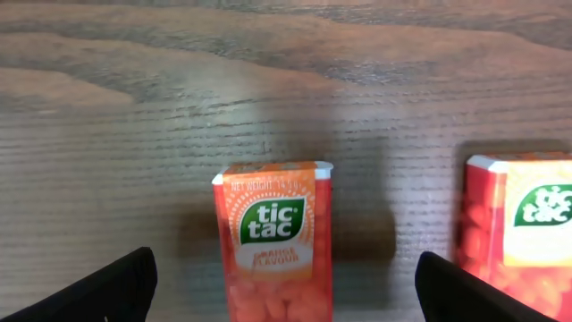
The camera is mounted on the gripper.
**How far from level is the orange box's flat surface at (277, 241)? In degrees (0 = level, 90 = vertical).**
3 degrees.

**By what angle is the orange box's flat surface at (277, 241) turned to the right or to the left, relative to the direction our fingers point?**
To the right by 4 degrees.

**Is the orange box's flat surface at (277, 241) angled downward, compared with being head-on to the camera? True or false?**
True.

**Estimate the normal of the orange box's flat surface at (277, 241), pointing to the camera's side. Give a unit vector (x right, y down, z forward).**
[0.02, 0.19, -0.98]

